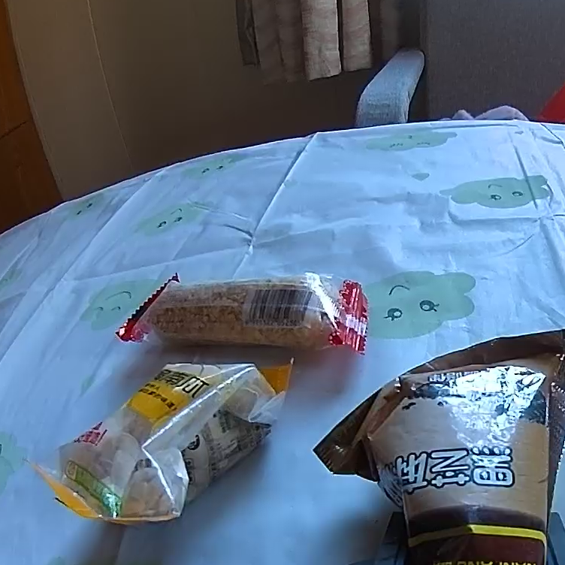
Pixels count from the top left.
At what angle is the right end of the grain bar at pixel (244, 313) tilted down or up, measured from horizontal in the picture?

1 degree up

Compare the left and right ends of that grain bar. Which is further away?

left

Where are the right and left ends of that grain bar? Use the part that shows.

(369, 314) and (120, 318)

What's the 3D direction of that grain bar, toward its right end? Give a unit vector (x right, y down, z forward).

(0.88, 0.00, -0.47)

